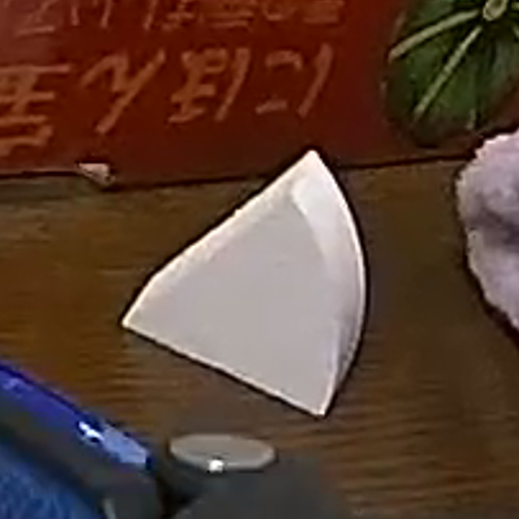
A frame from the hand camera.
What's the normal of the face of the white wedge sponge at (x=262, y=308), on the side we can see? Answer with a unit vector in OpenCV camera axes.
x=-0.30, y=0.39, z=-0.87
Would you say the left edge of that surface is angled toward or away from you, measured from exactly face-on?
Away from me.
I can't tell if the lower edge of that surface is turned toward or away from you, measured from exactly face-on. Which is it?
Away from me.
